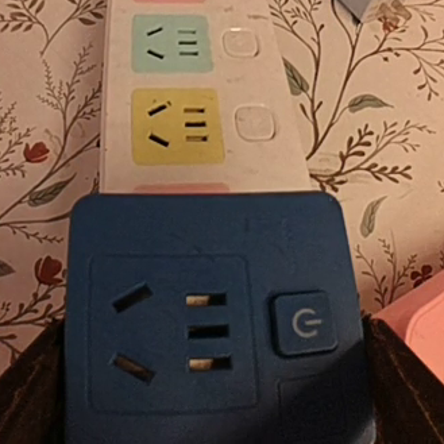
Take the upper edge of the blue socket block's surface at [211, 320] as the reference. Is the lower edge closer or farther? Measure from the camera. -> closer
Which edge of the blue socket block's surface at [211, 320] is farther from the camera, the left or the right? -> right
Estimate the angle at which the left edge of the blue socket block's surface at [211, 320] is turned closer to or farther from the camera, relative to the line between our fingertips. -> closer by 9 degrees
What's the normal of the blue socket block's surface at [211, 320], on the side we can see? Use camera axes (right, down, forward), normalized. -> (0.16, -0.36, -0.92)
